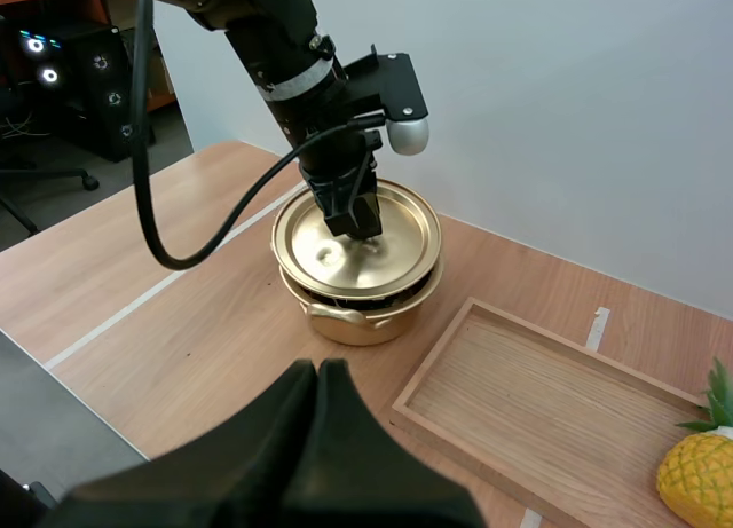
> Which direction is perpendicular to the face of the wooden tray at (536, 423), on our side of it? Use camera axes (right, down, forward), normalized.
[0.00, -0.74, -0.68]
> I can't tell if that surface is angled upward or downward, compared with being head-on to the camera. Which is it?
Up.
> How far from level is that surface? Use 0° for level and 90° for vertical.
2 deg.
